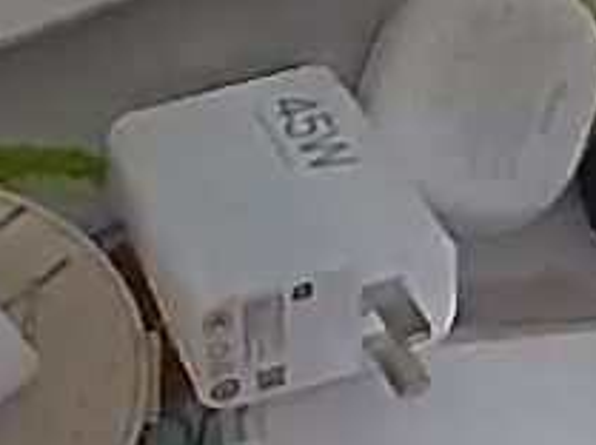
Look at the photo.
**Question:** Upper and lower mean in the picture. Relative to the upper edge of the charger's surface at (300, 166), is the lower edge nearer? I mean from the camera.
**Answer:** yes

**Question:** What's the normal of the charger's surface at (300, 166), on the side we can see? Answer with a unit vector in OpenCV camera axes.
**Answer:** [-0.03, -0.69, -0.73]

